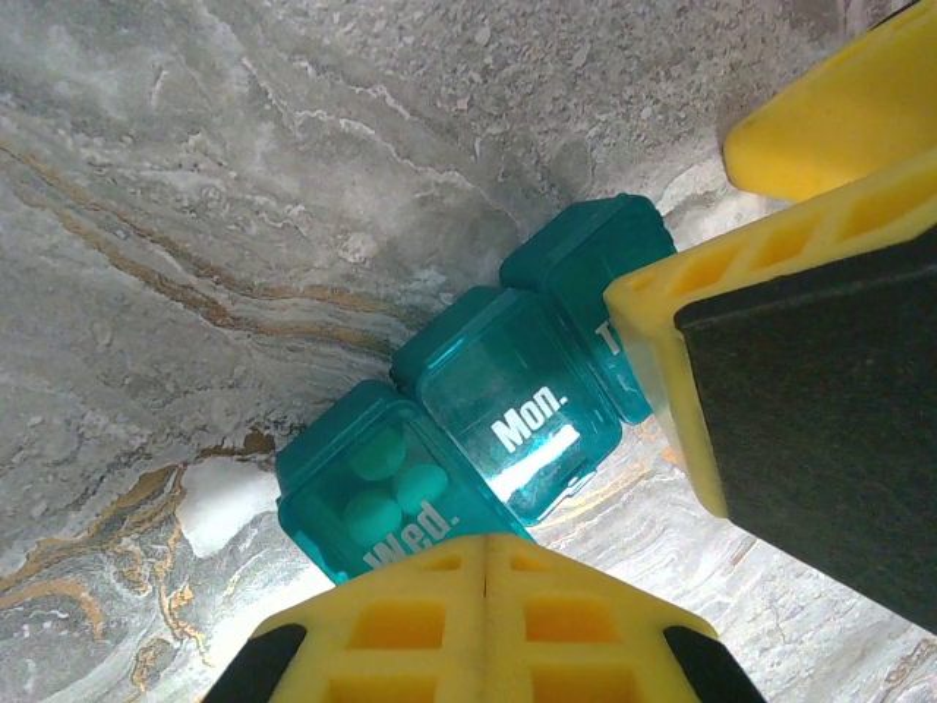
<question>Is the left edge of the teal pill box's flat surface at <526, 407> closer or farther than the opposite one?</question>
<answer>Closer.</answer>
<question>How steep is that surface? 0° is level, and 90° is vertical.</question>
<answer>5°.</answer>
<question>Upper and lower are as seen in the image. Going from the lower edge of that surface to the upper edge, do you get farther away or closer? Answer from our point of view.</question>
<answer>Closer.</answer>
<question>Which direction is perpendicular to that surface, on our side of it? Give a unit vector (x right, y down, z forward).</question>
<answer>x=0.34, y=0.10, z=-0.93</answer>
